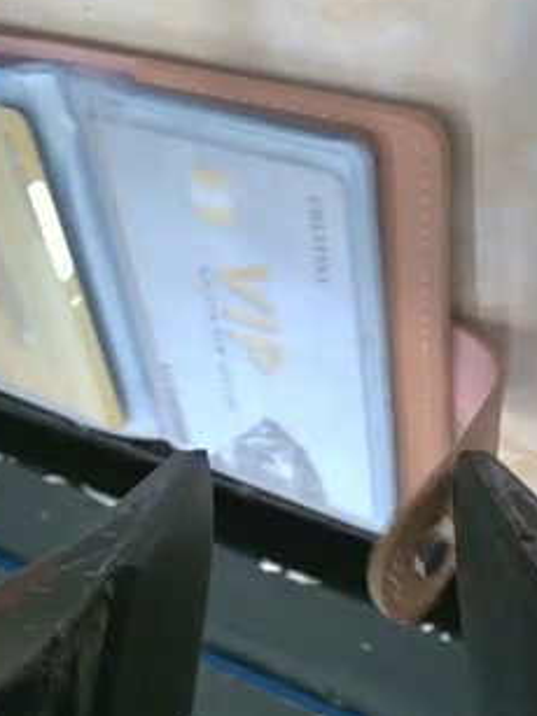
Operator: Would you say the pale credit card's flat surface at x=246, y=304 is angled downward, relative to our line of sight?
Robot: Yes
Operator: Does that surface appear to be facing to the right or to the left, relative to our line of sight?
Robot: To the left
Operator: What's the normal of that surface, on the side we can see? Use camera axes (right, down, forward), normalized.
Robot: (-0.52, 0.61, -0.61)
